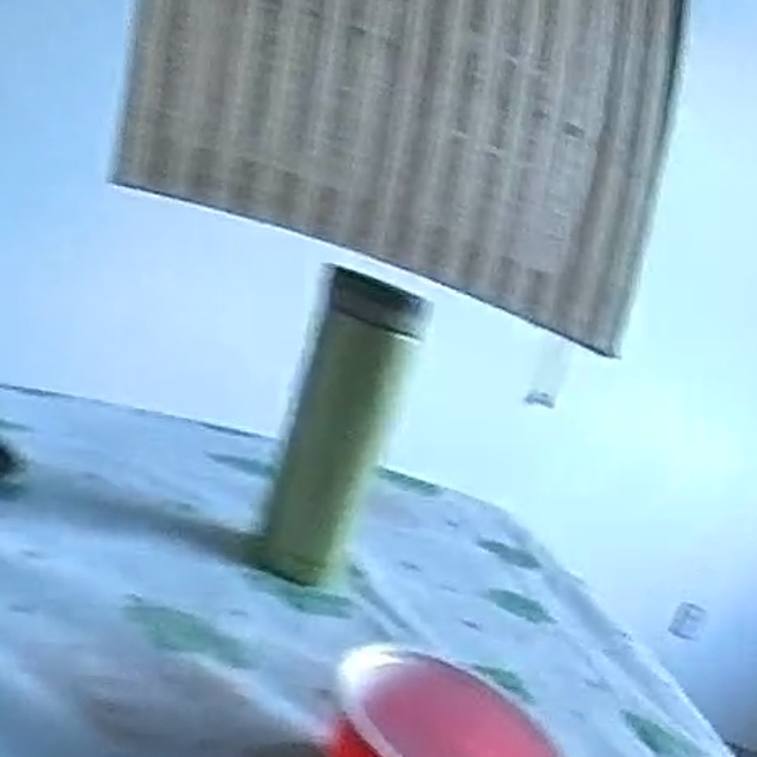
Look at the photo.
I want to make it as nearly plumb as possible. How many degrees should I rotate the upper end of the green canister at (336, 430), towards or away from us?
turn it towards us by 1 degree
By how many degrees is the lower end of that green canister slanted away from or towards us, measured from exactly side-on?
away by 12 degrees
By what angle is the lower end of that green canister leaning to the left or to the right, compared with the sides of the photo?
left by 17 degrees
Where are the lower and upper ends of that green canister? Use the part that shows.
(287, 579) and (378, 281)
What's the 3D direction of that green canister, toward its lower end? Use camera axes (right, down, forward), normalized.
x=-0.33, y=0.93, z=0.13
